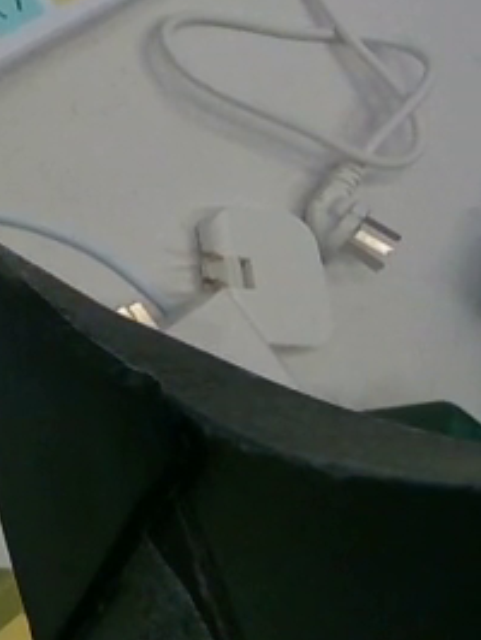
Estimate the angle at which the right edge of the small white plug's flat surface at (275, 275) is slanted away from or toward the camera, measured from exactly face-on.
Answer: Away by 37°.
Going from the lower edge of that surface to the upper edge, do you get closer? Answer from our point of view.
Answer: No.
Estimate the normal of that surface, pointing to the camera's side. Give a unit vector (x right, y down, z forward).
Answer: [0.55, -0.29, -0.78]
